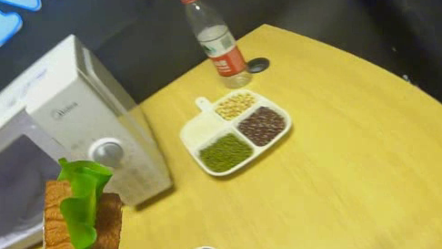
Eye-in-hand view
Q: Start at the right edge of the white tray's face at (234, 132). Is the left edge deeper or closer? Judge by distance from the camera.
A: deeper
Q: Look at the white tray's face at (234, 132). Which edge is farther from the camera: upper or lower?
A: upper
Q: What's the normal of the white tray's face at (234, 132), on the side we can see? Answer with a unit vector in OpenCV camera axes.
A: [-0.36, -0.64, -0.68]
